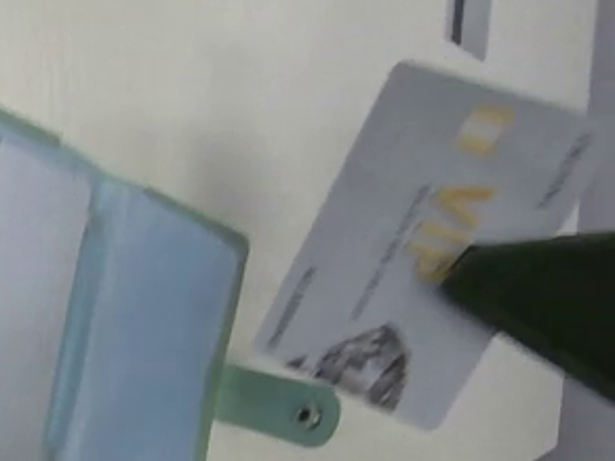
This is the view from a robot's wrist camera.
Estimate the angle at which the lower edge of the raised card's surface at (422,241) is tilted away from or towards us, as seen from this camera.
towards us by 2 degrees
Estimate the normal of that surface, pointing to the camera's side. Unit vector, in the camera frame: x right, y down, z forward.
x=-0.13, y=-0.05, z=-0.99
